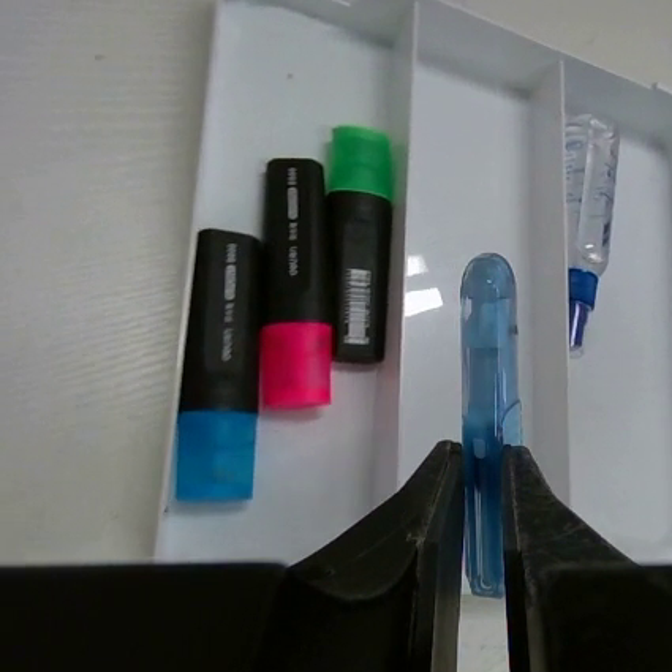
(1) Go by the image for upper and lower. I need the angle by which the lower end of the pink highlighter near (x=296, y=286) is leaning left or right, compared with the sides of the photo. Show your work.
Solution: Ends: lower (x=297, y=408); upper (x=295, y=158)
Result: 0°
